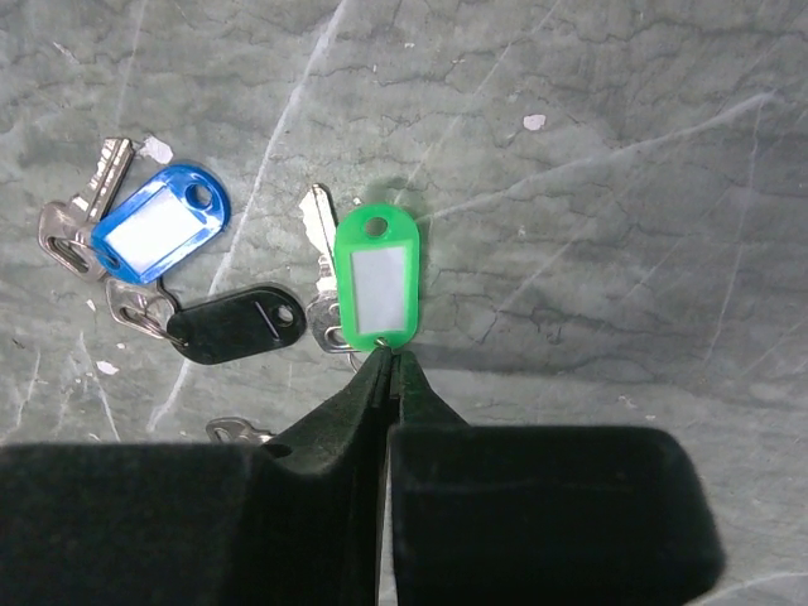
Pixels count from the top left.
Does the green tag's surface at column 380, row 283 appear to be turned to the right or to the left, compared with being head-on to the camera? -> To the left
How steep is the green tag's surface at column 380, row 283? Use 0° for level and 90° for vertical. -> 6 degrees
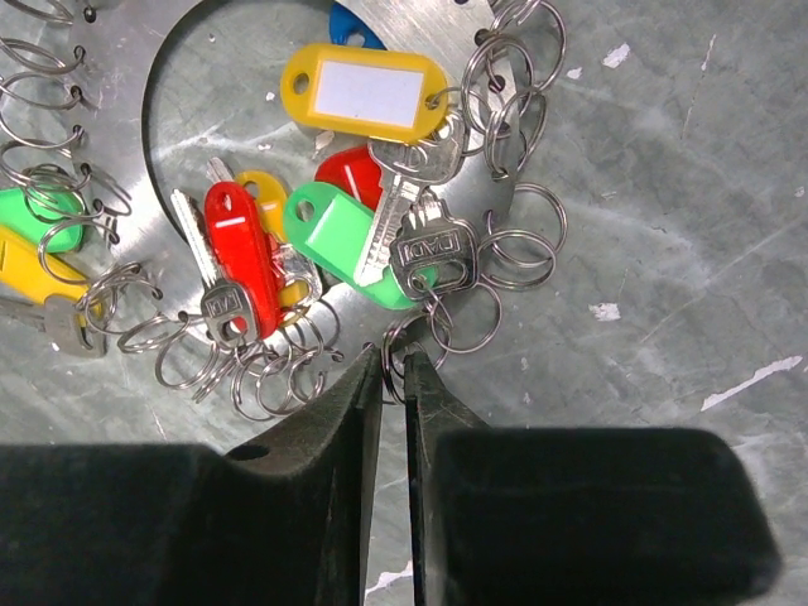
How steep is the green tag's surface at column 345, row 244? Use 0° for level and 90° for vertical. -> 8 degrees
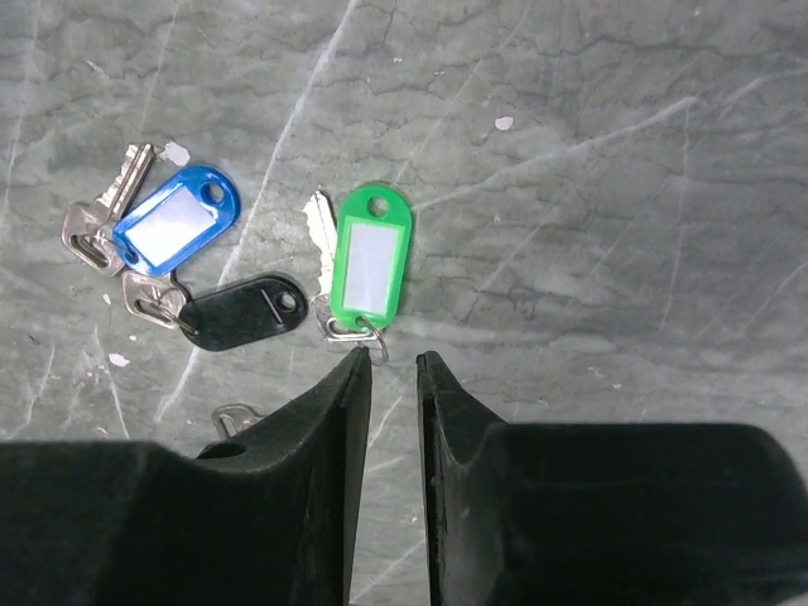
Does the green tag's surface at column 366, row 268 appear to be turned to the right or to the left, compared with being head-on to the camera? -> To the left
